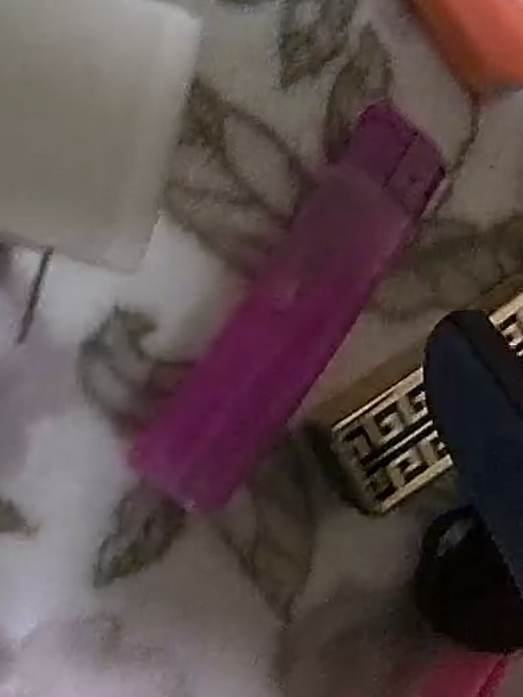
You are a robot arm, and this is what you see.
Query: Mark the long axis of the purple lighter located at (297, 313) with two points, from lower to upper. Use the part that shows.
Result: (167, 495) and (416, 122)
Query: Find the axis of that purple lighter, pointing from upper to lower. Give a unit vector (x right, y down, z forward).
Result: x=-0.55, y=0.82, z=-0.13
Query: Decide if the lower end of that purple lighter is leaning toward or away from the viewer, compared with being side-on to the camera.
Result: toward the viewer
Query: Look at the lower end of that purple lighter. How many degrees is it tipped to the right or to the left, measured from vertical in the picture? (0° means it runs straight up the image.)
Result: to the left by 34 degrees
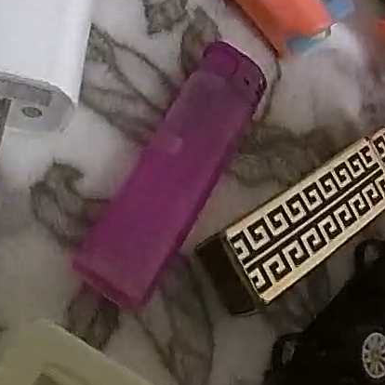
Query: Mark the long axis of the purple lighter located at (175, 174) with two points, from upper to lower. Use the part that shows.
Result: (243, 53) and (103, 294)
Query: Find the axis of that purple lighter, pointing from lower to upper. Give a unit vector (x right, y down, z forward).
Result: x=0.44, y=-0.75, z=0.50
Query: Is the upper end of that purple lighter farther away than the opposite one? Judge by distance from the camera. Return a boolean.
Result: true
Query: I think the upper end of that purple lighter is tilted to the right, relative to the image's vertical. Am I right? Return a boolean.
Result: true
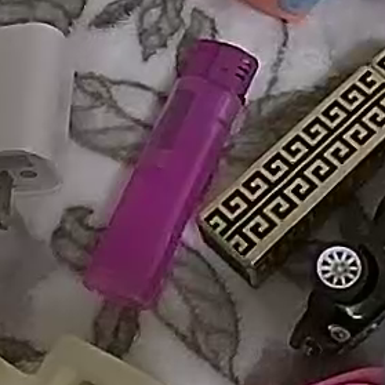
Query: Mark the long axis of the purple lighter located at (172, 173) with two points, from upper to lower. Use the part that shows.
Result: (233, 47) and (111, 301)
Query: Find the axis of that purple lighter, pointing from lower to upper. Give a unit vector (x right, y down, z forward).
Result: x=0.40, y=-0.86, z=0.33
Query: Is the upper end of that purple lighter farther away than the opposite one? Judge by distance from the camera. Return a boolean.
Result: true
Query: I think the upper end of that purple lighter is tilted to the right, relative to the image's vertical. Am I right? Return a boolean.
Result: true
